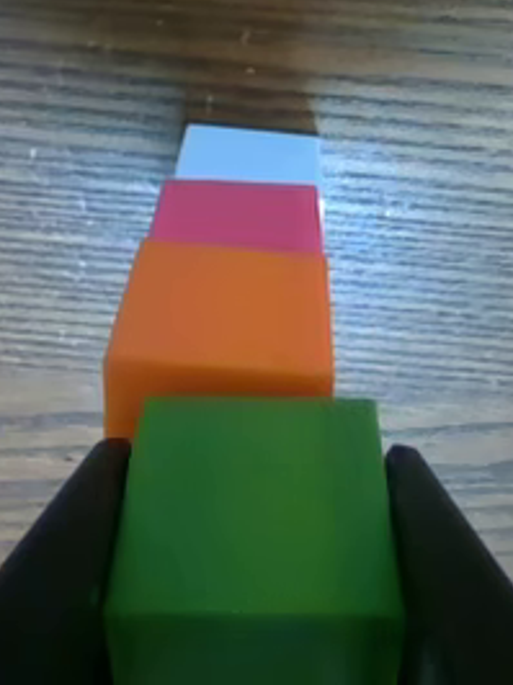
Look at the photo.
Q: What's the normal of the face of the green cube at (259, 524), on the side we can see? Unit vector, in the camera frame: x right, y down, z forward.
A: (0.01, -0.62, -0.79)
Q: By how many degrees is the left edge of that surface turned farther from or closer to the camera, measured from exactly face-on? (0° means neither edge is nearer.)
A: 1° closer
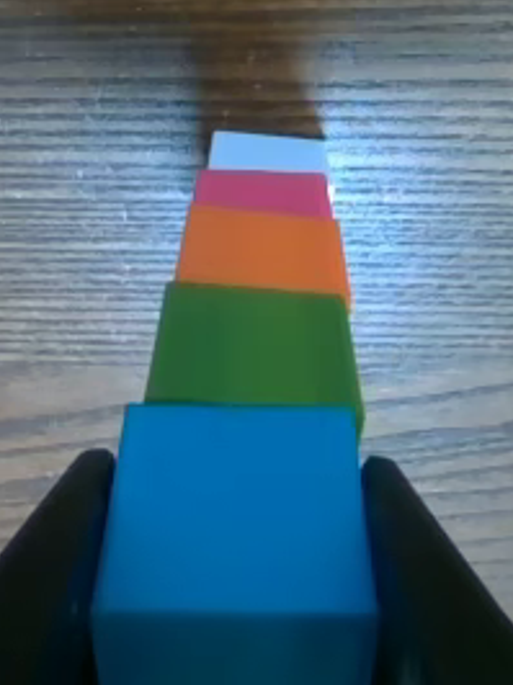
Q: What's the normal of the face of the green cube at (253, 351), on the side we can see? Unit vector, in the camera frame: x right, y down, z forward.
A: (0.05, -0.81, -0.58)
